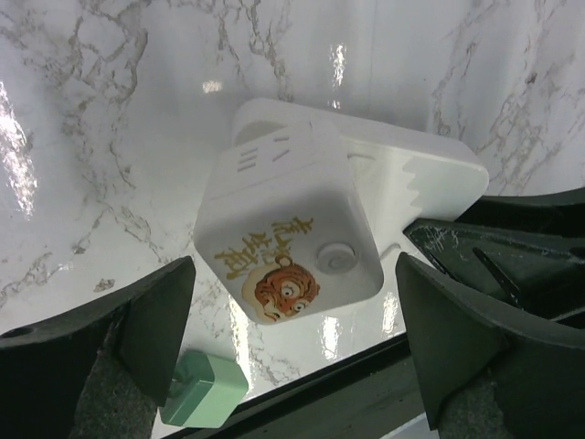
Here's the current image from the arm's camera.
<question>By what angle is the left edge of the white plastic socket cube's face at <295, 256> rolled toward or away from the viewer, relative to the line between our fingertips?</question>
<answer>7° toward.</answer>
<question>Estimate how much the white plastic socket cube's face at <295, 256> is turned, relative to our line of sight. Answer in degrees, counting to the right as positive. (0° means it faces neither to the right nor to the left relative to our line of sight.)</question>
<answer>8</answer>
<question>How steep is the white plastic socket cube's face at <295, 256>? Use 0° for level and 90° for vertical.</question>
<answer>21°.</answer>
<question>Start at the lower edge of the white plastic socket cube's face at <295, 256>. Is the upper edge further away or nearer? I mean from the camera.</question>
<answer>Nearer.</answer>
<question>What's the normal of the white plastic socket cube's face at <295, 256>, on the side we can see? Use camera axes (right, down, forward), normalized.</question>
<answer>x=0.11, y=0.50, z=-0.86</answer>
